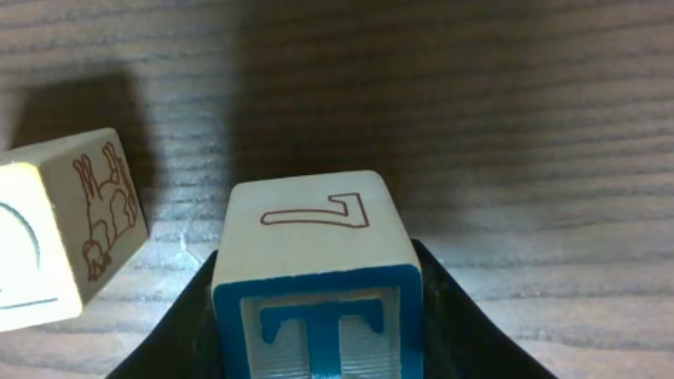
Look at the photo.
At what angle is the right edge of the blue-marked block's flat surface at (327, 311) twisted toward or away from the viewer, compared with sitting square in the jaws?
Away from the viewer by 3 degrees

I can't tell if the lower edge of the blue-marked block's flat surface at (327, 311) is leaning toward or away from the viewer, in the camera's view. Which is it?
Away from the viewer

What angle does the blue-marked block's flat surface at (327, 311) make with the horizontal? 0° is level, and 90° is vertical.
7 degrees

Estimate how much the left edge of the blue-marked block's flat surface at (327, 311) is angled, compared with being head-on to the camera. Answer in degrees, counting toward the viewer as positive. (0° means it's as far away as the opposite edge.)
6

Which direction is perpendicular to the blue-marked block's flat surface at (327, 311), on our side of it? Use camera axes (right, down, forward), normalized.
x=0.11, y=0.36, z=-0.93

